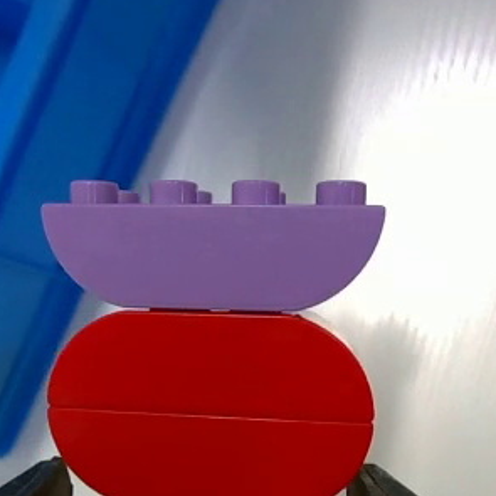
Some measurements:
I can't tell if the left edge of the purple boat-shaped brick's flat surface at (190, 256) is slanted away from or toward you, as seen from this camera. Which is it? away
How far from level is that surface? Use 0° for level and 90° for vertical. 16°
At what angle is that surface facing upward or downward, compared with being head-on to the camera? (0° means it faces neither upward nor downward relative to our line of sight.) 3° down
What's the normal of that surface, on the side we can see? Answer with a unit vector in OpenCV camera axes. x=-0.12, y=0.03, z=-0.99
